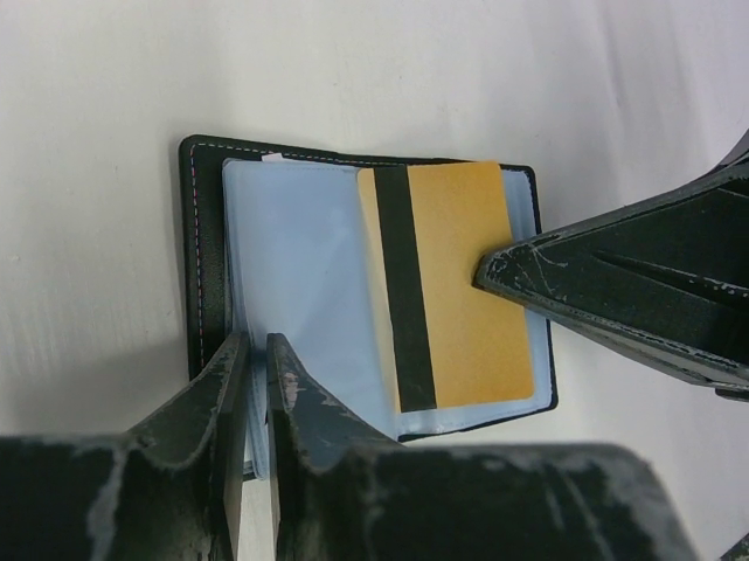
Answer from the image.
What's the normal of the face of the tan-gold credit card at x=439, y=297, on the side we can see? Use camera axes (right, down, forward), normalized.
(0.42, -0.07, -0.90)

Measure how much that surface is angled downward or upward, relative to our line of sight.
Upward by 3 deg.

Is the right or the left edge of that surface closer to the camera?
The left edge.

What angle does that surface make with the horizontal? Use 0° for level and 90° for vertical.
14 deg.

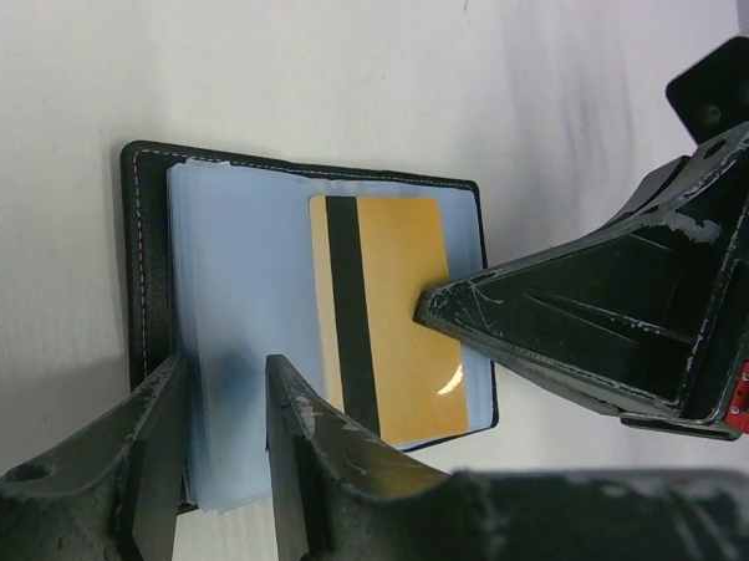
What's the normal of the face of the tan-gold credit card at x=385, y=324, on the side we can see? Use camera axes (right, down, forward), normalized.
(0.70, -0.09, -0.71)

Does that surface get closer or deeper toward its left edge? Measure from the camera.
Closer.

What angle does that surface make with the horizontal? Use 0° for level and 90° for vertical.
1 deg.

